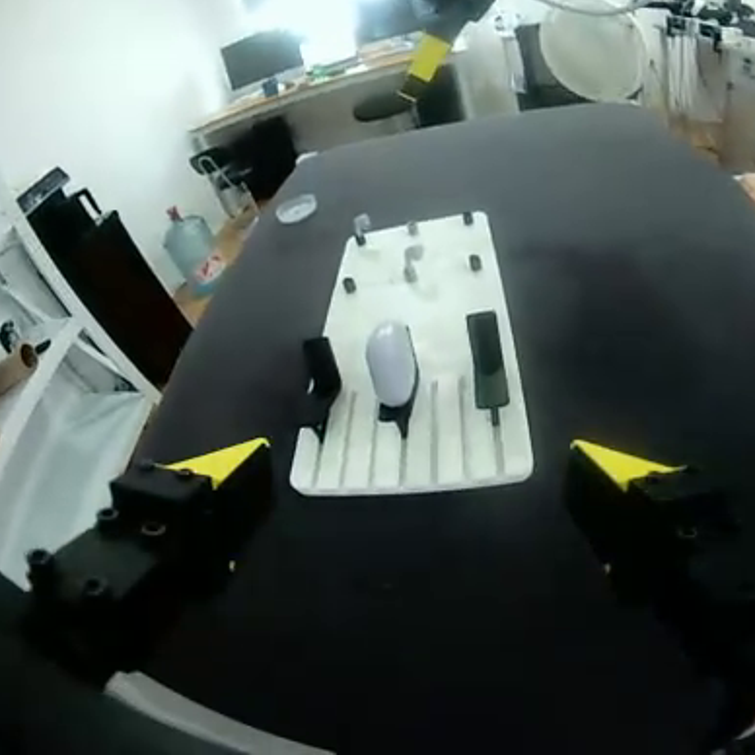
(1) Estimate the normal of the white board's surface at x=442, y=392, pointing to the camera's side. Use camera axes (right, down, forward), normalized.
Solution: [-0.30, -0.61, -0.73]
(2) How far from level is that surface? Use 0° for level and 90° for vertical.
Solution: 0°
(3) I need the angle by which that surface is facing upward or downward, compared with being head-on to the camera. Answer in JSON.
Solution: {"direction": "up", "degrees": 36}
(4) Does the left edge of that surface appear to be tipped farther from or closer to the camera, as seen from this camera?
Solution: farther
